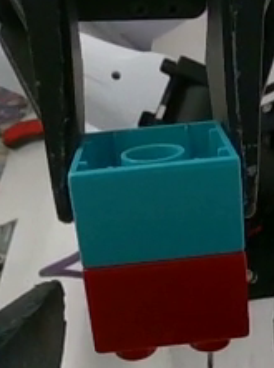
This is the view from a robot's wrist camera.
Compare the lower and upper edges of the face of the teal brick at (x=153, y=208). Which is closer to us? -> The upper edge.
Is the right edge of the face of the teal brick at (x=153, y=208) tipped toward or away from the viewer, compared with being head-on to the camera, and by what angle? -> Toward the viewer by 1°.
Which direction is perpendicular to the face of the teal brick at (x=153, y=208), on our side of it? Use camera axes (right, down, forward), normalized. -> [-0.04, 0.27, -0.96]
